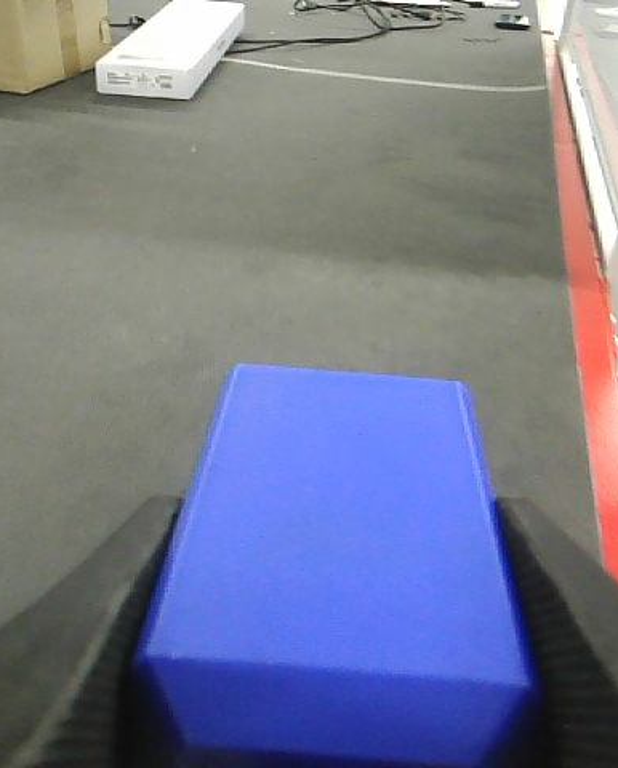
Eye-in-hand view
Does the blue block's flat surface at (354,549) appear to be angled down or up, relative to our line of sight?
up
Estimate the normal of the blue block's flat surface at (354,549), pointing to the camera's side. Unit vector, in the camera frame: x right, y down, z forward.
x=0.07, y=-0.89, z=-0.45
